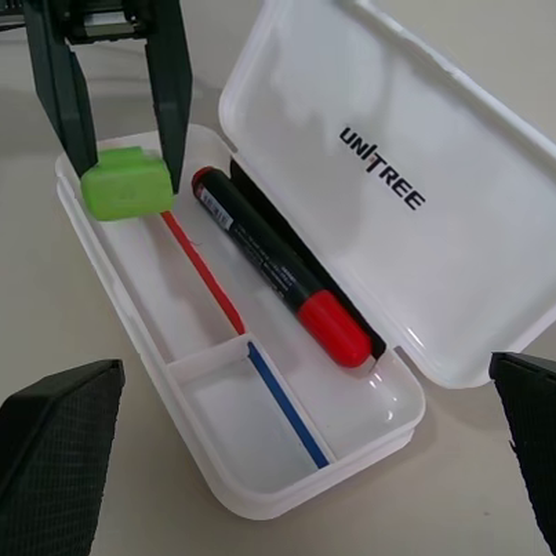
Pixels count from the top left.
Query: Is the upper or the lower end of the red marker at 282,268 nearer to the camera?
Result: Lower
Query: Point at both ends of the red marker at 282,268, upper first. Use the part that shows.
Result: 198,171 and 364,362
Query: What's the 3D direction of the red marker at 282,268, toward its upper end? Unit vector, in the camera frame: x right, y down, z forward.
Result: x=-0.58, y=-0.67, z=0.47
